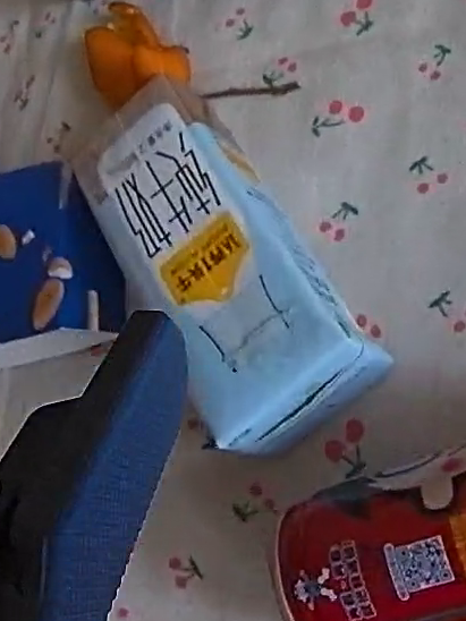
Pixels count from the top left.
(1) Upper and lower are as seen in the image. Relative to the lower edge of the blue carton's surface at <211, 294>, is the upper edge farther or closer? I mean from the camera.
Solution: Farther
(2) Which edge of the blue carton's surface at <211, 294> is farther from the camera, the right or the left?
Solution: The left edge
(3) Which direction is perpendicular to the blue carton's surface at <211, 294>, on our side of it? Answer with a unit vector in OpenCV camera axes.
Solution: [-0.47, -0.23, -0.85]
